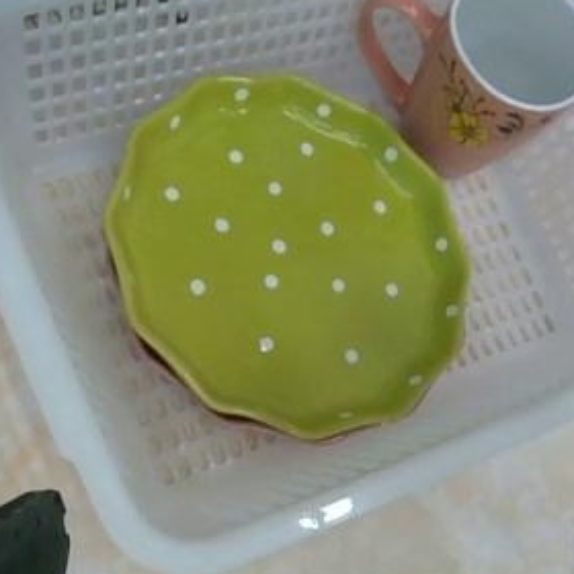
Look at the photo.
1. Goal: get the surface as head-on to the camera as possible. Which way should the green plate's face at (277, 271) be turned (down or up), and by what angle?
turn it 25° down
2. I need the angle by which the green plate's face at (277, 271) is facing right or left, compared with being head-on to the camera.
23° right
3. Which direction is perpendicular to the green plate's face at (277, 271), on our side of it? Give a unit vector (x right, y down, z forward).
(0.37, -0.38, -0.85)
